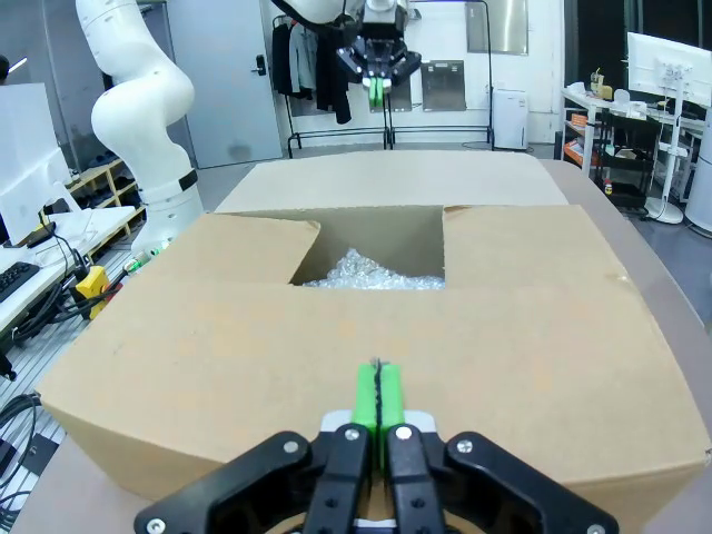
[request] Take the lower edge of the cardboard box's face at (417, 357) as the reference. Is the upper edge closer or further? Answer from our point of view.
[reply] Further.
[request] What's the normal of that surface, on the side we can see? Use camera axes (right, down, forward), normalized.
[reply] x=-0.09, y=-0.84, z=-0.53
